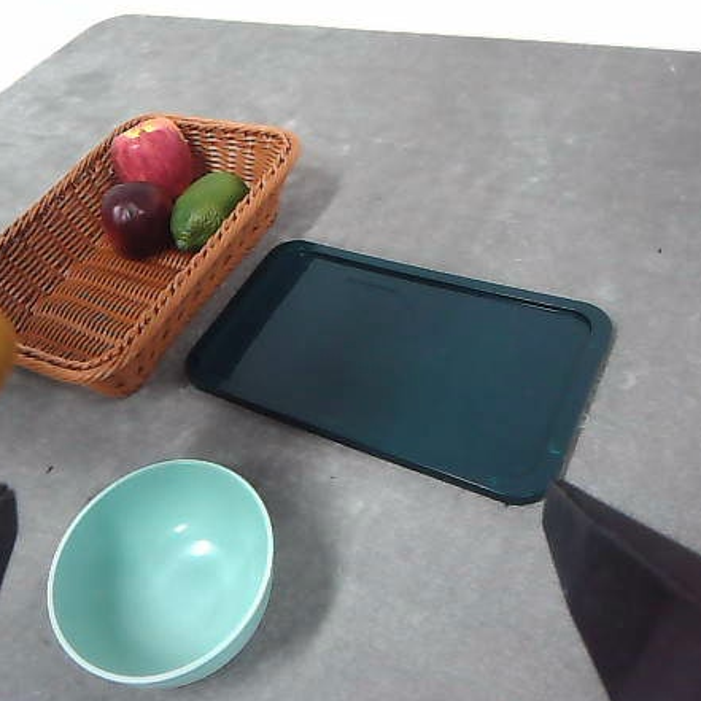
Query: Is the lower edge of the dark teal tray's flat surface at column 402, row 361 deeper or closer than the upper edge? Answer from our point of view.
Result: closer
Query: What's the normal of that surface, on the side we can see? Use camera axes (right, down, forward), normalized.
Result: [-0.13, -0.65, -0.75]
